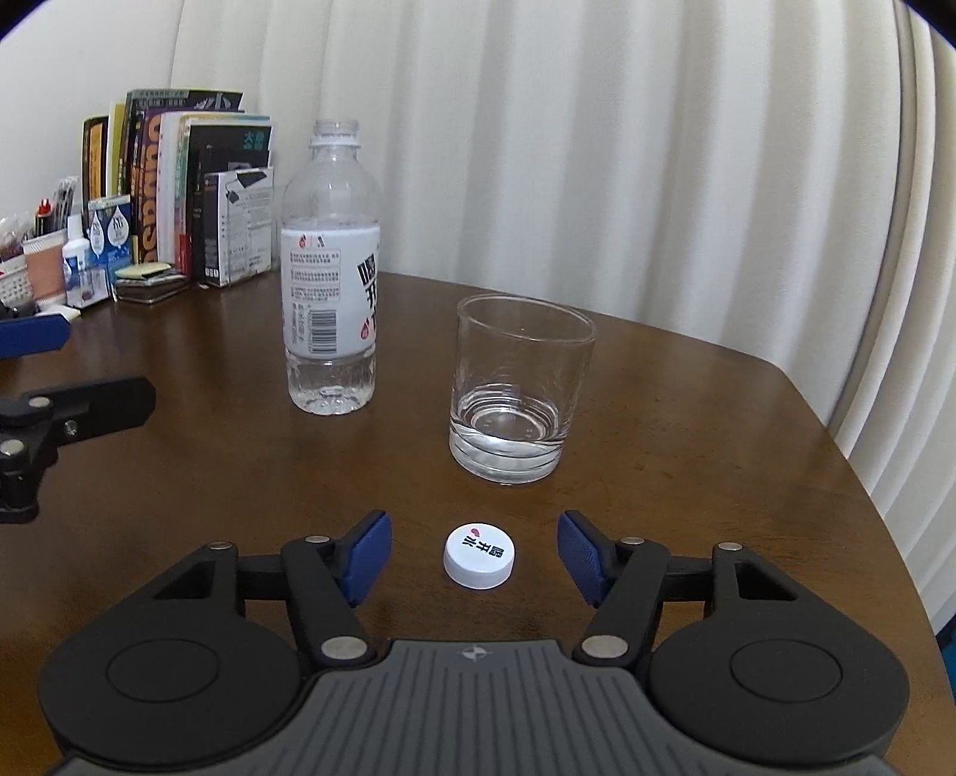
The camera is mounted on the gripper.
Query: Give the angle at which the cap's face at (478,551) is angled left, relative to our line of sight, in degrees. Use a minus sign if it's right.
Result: -8
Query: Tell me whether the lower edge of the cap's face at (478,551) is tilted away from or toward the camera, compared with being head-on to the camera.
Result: toward the camera
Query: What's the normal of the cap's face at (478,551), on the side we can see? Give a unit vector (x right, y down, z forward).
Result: x=0.10, y=-0.86, z=-0.50
